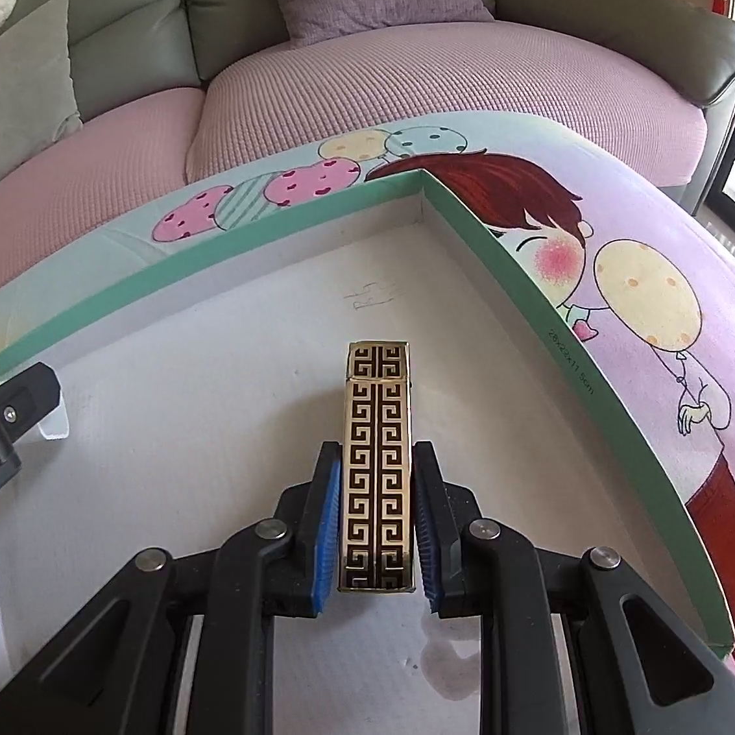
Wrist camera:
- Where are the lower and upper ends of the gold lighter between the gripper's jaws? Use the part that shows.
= (376, 593) and (379, 340)
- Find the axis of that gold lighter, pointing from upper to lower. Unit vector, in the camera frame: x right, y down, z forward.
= [-0.02, 0.82, -0.57]
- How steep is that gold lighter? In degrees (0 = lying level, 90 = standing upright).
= 3°.
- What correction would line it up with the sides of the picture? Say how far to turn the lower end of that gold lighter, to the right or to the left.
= Turn it 1° to the right.
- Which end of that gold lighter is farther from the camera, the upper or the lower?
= The upper end.
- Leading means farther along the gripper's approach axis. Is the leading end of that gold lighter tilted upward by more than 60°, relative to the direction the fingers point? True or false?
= False.
